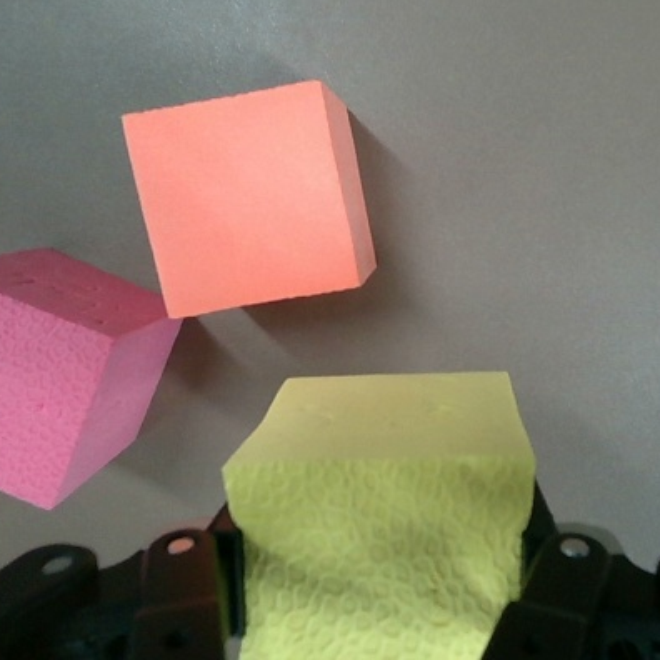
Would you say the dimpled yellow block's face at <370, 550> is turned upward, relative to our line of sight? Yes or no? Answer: No
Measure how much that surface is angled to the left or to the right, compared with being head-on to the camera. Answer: Left by 6°
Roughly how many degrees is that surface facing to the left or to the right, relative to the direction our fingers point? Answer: 0°
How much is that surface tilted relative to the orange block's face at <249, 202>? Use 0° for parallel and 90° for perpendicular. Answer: 1°
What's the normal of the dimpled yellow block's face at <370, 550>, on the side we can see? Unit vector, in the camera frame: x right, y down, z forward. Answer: x=-0.17, y=0.18, z=-0.97
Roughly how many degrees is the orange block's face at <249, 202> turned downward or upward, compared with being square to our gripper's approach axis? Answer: Down by 1°
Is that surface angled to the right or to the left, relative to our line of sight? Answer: Left
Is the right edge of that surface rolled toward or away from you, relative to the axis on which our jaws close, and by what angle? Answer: 0°
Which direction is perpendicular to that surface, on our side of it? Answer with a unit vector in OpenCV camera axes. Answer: x=-0.15, y=0.20, z=-0.97
